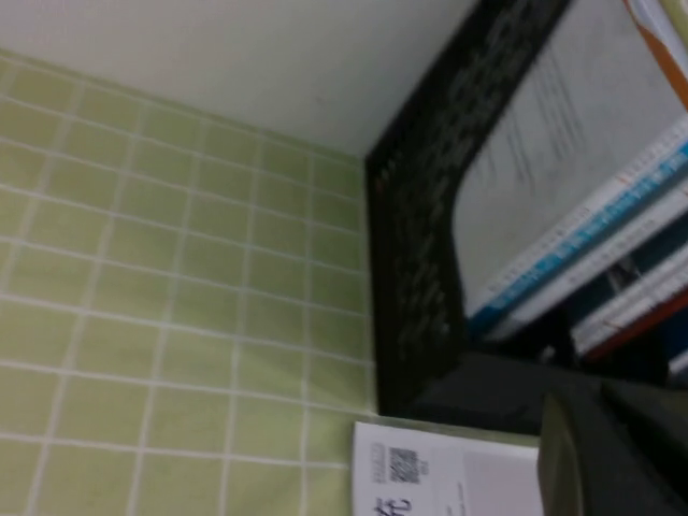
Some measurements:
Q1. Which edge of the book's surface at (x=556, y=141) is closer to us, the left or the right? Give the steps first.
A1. Normal (right, down, forward): [-0.89, -0.25, -0.38]
Result: right

